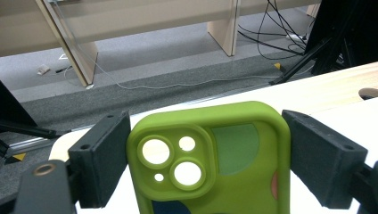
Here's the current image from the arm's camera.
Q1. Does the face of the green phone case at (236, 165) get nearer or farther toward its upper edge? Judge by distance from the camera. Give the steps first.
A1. Normal (right, down, forward): [-0.01, 0.19, -0.98]
Result: nearer

